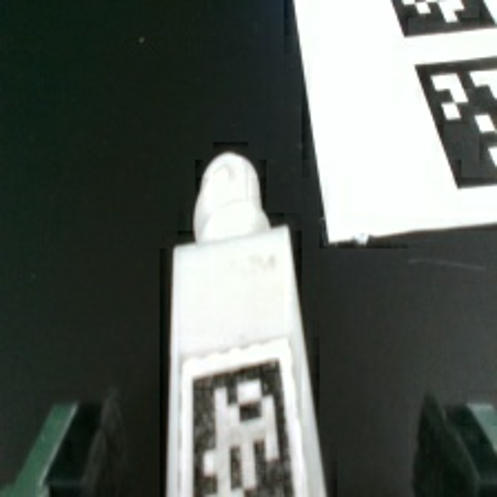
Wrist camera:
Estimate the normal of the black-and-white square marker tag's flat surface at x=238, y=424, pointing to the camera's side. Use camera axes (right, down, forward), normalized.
[-0.06, -0.66, -0.74]

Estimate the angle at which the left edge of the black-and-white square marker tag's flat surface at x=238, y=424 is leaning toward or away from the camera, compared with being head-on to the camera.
6° away from the camera

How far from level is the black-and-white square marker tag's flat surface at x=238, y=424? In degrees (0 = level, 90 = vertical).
1°

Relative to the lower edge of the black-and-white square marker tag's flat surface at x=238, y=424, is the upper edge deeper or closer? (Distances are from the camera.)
Deeper

